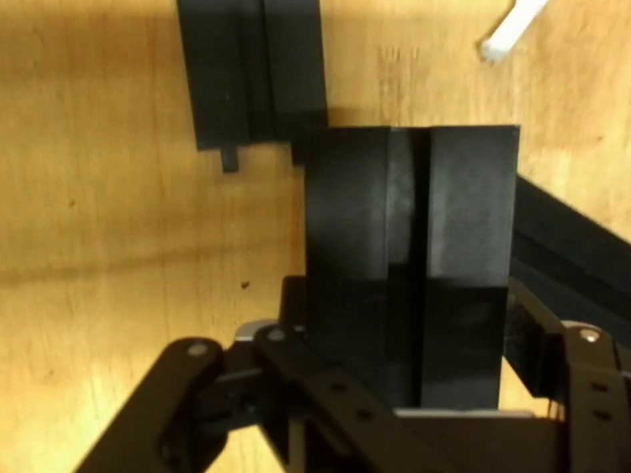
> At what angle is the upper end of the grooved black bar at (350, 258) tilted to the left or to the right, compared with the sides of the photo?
right by 1 deg
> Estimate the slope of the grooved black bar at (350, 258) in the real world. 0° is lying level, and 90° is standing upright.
4 deg
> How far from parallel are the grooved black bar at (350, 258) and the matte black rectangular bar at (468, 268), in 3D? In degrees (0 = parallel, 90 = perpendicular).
2 deg
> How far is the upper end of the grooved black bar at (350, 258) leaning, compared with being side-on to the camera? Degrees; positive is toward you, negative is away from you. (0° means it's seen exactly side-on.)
13
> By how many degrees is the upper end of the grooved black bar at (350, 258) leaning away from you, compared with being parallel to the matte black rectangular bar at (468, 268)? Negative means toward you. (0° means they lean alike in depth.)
1
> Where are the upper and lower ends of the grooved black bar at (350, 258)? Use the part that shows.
(352, 129) and (348, 391)
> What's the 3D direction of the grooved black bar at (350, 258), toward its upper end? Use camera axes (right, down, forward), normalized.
(0.00, -0.99, -0.16)
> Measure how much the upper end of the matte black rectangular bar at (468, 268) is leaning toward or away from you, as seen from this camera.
toward by 14 deg
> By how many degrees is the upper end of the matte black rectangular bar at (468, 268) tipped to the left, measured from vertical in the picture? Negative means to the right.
-6
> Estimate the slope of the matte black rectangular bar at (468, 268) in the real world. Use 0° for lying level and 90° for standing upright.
3 deg
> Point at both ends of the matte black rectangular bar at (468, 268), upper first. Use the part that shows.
(482, 126) and (454, 412)
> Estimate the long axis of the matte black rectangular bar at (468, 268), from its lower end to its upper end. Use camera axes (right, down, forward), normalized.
(0.04, -0.98, -0.18)
